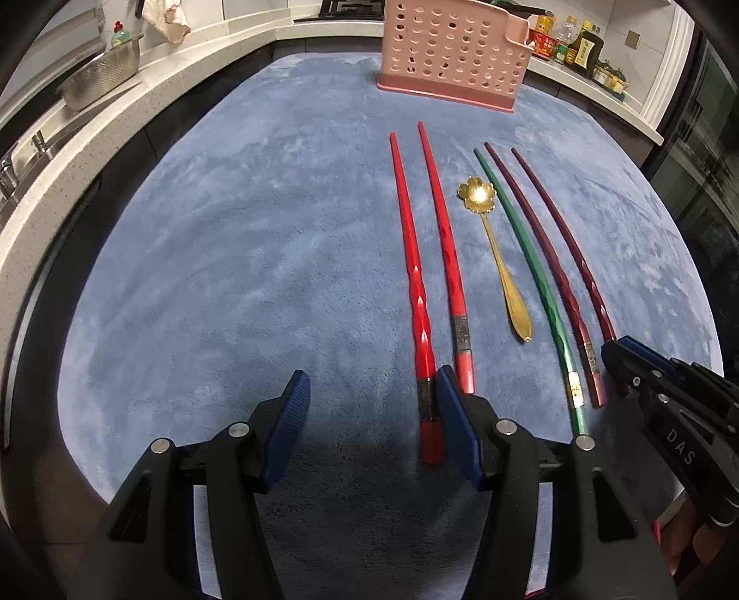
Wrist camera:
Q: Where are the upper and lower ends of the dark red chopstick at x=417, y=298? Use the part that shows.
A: x=392, y=133 and x=431, y=464
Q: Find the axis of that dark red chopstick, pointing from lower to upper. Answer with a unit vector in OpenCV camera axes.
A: [-0.03, -0.89, 0.46]
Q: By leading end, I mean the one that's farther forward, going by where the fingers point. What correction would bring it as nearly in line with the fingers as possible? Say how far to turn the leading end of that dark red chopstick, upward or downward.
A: turn it 47 deg downward
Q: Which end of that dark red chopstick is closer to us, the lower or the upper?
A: the lower end
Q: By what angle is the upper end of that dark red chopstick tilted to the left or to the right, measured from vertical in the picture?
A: 7 deg to the left
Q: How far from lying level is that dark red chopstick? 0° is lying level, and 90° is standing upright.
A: 0 deg
